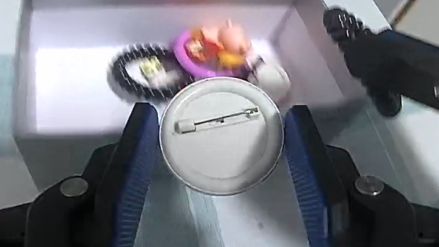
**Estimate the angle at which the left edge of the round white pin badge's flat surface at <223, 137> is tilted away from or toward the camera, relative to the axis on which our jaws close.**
away from the camera by 1 deg

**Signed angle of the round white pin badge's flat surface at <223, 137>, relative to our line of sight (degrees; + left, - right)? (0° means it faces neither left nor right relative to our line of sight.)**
-1

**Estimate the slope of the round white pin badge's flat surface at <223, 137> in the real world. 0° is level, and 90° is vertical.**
19 deg

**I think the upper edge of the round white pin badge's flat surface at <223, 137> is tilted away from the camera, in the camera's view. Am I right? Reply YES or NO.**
YES

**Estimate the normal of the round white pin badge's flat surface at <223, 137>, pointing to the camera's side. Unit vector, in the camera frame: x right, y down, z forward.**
[0.00, -0.30, -0.95]

